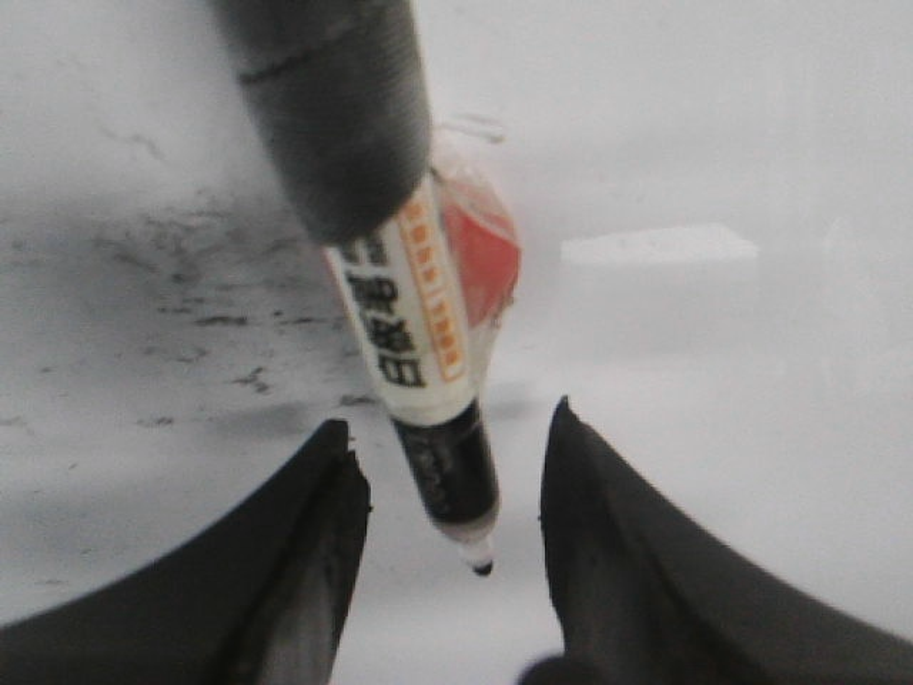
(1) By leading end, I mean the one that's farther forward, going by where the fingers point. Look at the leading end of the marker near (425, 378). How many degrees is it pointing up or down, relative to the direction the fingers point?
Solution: down by 67 degrees
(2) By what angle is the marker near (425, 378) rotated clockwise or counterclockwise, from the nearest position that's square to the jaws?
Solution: counterclockwise by 13 degrees
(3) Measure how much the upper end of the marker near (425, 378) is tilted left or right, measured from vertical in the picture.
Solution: left by 17 degrees
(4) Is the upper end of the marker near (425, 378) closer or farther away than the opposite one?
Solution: closer
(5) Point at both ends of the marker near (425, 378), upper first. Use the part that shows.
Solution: (368, 190) and (484, 575)
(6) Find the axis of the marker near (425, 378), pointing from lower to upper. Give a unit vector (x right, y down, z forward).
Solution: [-0.17, -0.69, -0.70]
